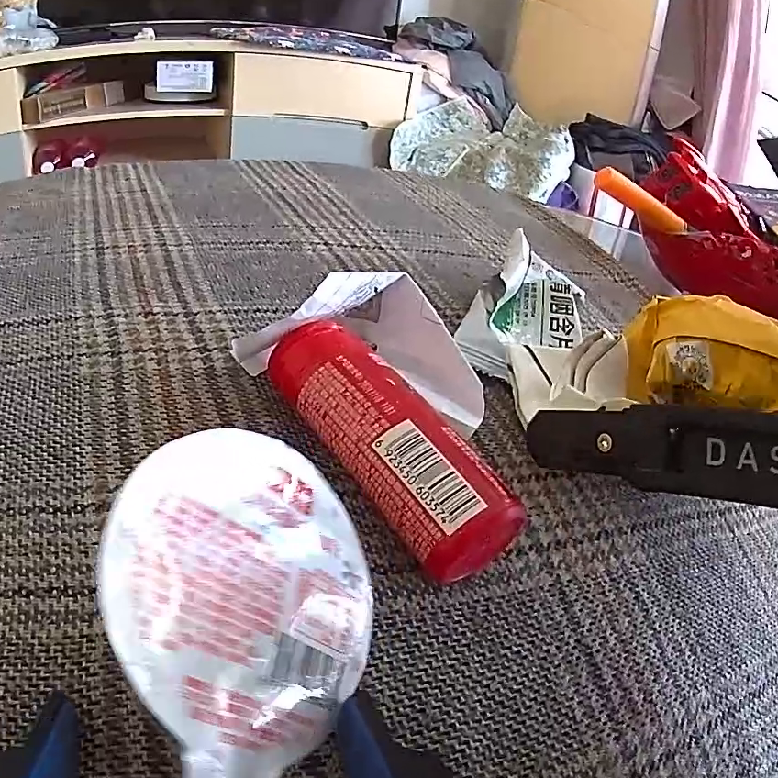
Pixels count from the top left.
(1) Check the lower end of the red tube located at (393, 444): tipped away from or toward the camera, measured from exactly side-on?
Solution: toward
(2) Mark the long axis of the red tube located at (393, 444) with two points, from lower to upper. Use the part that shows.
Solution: (490, 562) and (288, 332)
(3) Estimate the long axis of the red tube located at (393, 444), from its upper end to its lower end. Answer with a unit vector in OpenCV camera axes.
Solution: (0.59, 0.61, -0.53)
